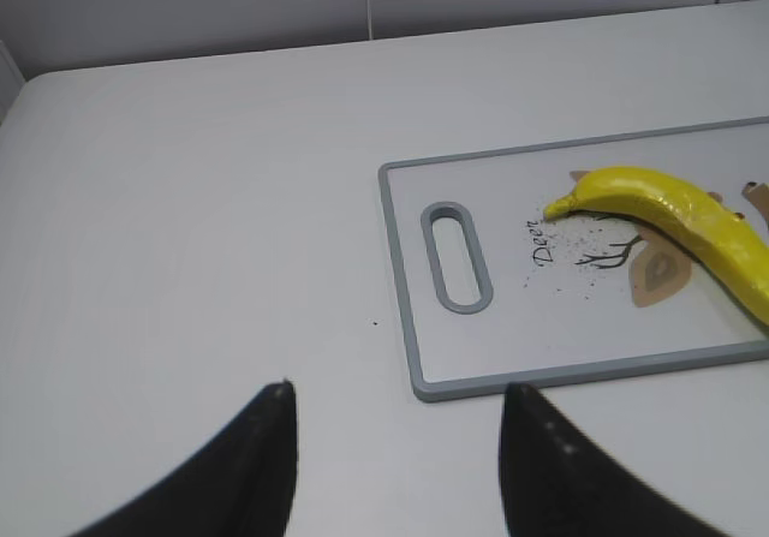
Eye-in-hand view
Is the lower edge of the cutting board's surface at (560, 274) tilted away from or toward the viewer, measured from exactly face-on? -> toward the viewer
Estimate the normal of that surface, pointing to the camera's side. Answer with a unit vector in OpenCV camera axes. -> x=-0.08, y=-0.65, z=-0.76
